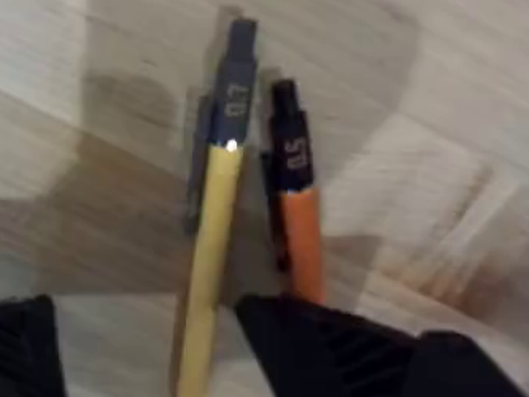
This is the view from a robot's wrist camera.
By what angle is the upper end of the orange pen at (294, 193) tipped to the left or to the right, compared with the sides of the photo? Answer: to the left by 7°
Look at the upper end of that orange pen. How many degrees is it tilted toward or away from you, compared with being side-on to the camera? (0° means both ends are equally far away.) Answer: toward me by 26°
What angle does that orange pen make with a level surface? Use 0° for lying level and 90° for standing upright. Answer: 5°
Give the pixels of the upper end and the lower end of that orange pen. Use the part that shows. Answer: (281, 80) and (307, 303)
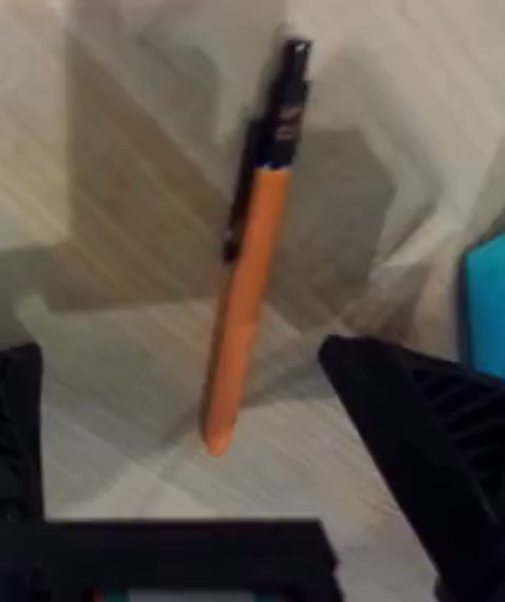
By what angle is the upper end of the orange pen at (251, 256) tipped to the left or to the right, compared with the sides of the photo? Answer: to the right by 11°
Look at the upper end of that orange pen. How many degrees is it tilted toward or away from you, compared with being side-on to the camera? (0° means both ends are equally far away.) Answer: toward me by 28°
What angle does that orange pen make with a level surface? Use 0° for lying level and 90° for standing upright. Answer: 0°
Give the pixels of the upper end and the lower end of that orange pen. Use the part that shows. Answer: (292, 38) and (213, 455)
